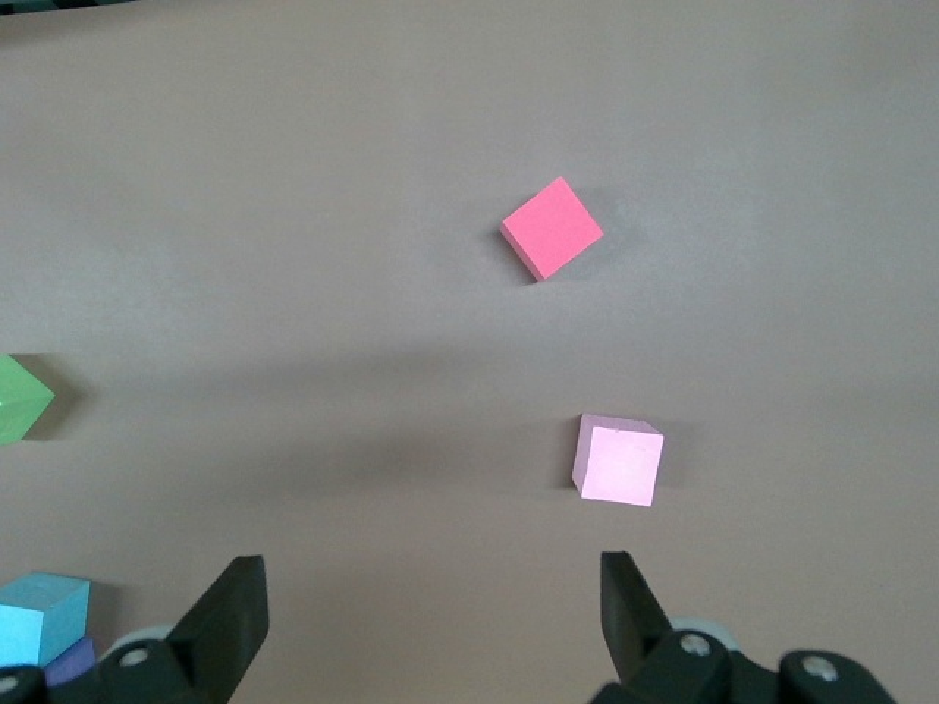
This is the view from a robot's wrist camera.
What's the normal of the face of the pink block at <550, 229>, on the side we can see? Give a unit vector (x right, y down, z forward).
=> x=-0.04, y=0.07, z=-1.00
